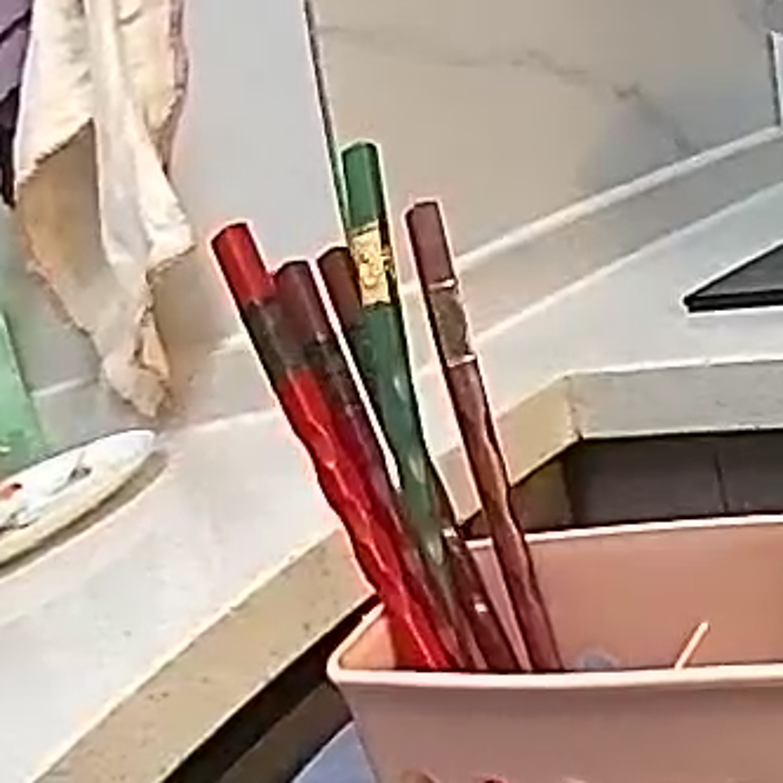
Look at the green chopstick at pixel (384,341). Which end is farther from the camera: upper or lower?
Upper
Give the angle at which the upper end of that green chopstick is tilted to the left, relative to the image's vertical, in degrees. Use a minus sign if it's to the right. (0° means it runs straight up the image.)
10
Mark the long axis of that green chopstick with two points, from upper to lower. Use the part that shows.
(353,142) and (425,540)
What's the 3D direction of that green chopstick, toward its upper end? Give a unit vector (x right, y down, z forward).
(-0.24, -0.96, 0.14)
